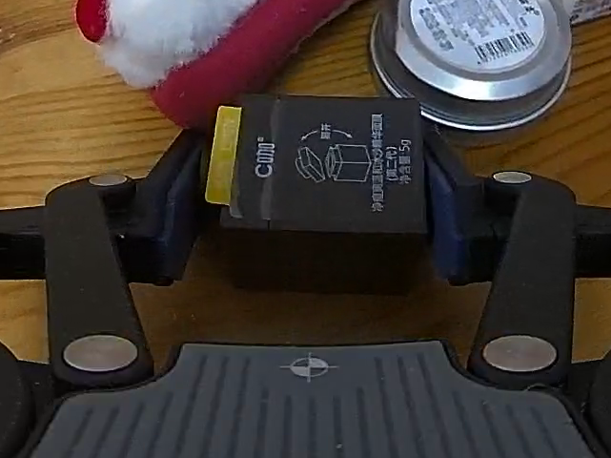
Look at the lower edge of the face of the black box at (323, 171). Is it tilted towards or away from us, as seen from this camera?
towards
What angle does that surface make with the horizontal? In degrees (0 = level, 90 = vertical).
3°
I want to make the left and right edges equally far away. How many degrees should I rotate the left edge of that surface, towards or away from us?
turn it towards us by 1°
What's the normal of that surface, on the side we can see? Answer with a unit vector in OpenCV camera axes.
(-0.03, -0.40, -0.92)
